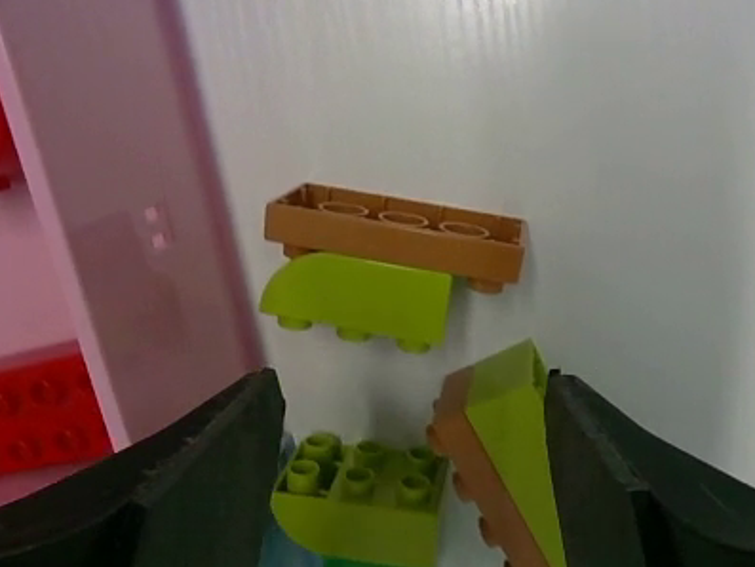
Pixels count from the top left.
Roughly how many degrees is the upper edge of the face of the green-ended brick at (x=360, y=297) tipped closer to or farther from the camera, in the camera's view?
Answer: closer by 19 degrees
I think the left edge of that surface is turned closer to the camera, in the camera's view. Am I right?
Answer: no
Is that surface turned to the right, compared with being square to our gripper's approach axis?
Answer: no
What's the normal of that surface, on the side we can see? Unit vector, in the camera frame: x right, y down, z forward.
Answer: x=-0.21, y=0.30, z=-0.93
